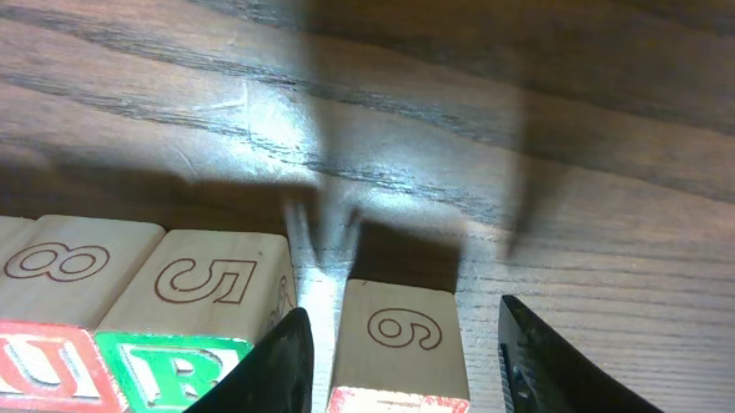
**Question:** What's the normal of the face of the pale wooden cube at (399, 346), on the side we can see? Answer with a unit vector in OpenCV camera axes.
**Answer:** x=0.12, y=-0.83, z=-0.55

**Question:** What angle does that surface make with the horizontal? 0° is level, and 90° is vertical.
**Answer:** 88 degrees.

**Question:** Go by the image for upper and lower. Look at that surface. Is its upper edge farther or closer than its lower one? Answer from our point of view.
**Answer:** Farther.

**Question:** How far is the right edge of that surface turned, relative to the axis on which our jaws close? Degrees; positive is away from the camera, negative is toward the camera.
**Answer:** 8

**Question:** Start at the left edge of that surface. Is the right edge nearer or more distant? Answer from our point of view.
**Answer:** More distant.

